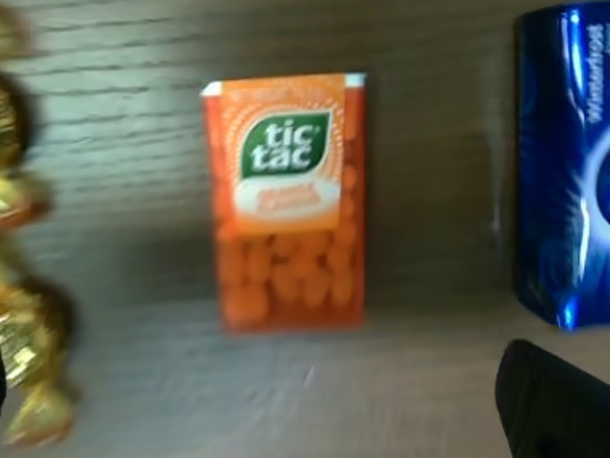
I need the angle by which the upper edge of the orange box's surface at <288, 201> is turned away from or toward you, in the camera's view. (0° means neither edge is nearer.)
toward by 14 deg
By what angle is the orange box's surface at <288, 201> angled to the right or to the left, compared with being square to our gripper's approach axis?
right by 6 deg
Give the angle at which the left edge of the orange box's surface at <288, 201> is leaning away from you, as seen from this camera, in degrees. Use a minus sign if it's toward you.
-7
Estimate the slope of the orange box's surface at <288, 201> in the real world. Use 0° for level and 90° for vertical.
2 deg
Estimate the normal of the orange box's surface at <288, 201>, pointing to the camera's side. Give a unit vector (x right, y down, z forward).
(0.15, 0.28, -0.95)
